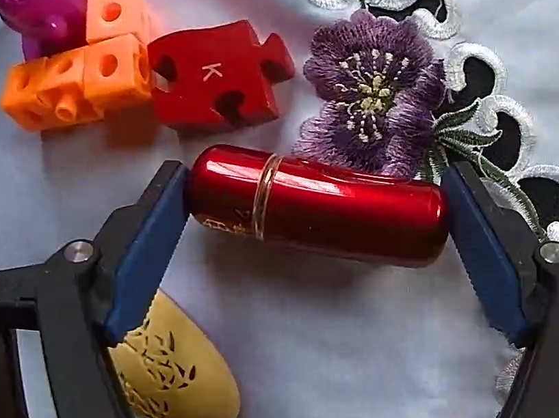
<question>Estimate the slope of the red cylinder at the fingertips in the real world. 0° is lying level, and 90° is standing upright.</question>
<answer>2°</answer>
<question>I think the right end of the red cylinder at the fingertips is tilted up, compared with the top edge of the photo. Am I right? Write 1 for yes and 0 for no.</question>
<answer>0</answer>
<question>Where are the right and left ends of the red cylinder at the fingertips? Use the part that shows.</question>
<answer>(447, 232) and (189, 175)</answer>
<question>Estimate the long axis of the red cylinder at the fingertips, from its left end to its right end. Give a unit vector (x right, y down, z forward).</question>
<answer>(0.96, 0.24, -0.11)</answer>
